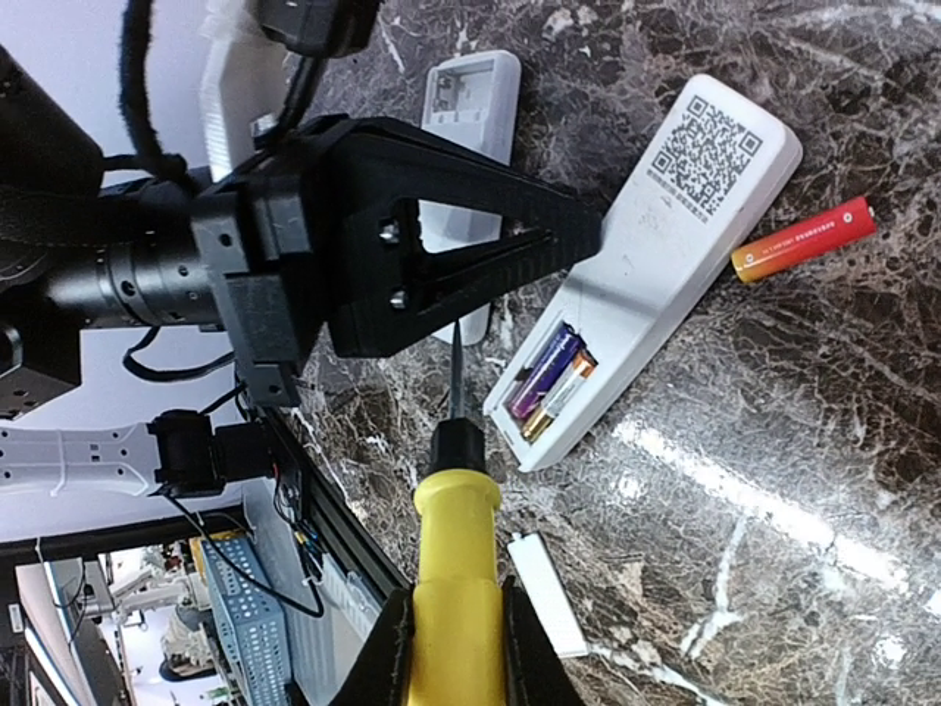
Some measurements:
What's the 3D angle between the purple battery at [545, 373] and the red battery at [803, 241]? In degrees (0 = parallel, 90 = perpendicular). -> 29 degrees
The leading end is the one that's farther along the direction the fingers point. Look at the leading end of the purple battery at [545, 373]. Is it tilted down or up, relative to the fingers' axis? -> Down
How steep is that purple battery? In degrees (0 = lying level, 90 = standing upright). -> 1 degree
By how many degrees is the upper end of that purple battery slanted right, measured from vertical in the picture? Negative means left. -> 36
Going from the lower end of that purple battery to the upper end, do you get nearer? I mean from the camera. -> Yes
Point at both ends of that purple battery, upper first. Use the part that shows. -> [575, 330] and [514, 416]
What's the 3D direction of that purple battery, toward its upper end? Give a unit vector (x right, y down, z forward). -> [0.40, -0.70, -0.60]
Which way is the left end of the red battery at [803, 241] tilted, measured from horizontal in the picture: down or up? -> Down
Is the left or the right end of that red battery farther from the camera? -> Left
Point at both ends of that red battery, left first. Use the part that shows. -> [735, 269] and [872, 213]
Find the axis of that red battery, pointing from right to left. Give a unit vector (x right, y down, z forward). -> [-0.62, 0.27, 0.74]
